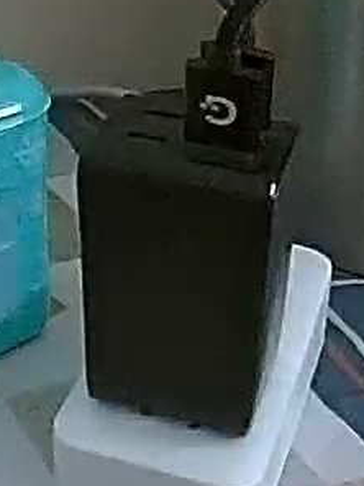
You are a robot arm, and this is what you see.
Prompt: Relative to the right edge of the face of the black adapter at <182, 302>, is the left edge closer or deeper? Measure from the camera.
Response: Deeper

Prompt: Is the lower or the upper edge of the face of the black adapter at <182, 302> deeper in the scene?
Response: Lower

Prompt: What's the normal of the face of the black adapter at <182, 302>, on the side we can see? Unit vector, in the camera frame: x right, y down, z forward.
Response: [-0.22, 0.49, -0.84]

